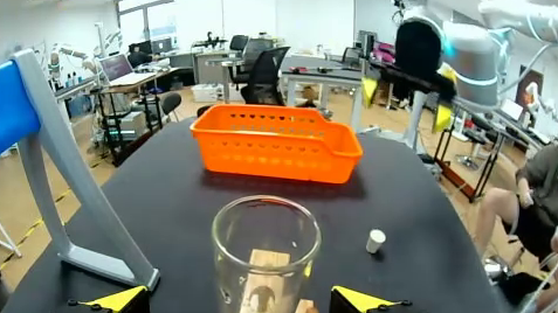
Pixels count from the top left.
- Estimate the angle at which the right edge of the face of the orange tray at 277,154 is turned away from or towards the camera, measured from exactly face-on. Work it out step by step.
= Normal (right, down, forward): x=-0.10, y=0.60, z=-0.80
Result: 7 degrees towards the camera
